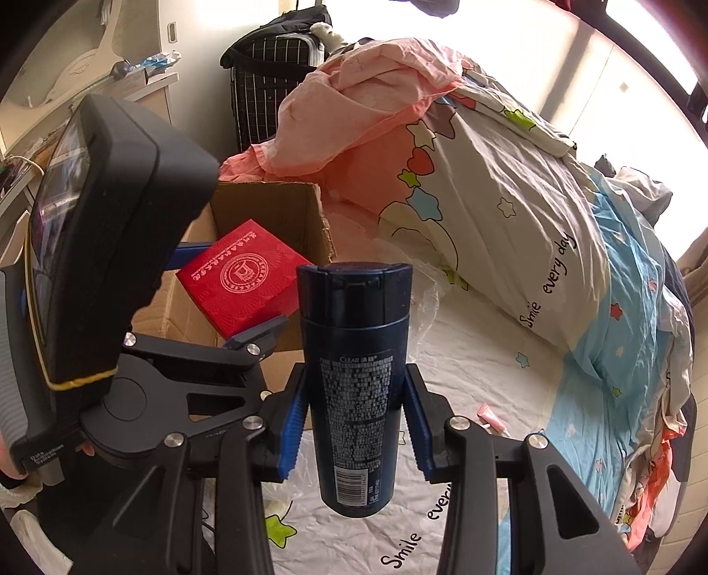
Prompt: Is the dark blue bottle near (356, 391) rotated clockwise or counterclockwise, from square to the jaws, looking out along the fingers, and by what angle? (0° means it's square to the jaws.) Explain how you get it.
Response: Ends: upper (352, 263); lower (359, 517)
Axis, lower to upper (right, down, forward): [-0.03, -0.99, -0.11]
Fingers: [0.00, -0.20, 0.98]
Result: 2 degrees counterclockwise

